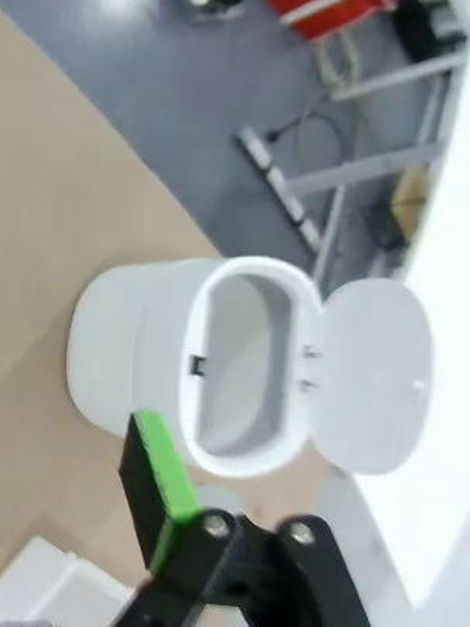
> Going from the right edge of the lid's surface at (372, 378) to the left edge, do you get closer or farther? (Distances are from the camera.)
Farther
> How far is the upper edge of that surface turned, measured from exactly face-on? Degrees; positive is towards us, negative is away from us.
-1
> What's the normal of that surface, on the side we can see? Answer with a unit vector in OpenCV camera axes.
x=-0.85, y=-0.07, z=-0.52
